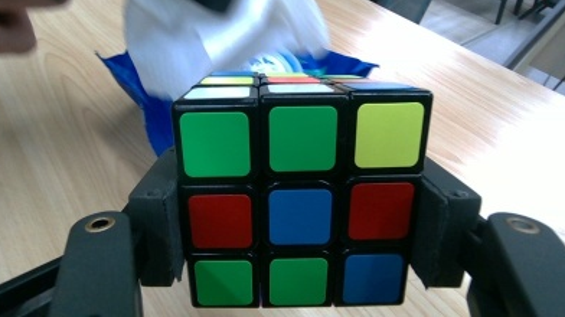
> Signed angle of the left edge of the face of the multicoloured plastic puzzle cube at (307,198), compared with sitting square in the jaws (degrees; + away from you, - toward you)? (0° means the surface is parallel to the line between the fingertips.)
-1
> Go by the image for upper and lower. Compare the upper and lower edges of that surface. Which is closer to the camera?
Upper.
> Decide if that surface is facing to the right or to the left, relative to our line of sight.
Right.
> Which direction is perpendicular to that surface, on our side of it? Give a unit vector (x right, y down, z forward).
(0.09, 0.30, -0.95)
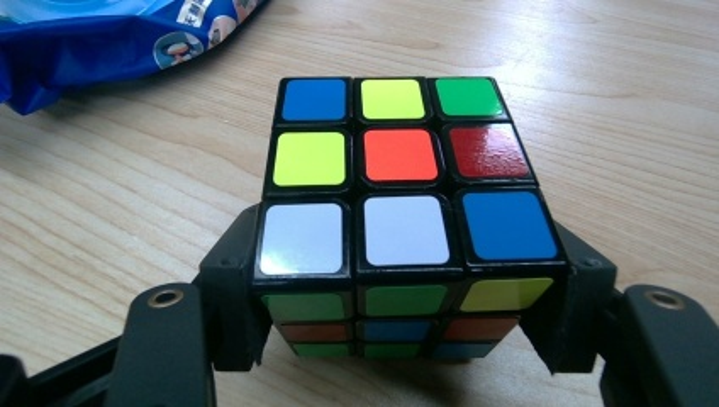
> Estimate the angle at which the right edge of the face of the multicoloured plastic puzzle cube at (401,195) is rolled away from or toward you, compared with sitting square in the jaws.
Toward by 1°.
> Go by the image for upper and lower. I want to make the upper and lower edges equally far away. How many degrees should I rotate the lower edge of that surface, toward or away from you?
Turn it away from me by 35°.
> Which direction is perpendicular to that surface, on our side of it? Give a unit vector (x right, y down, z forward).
(-0.01, -0.55, -0.83)
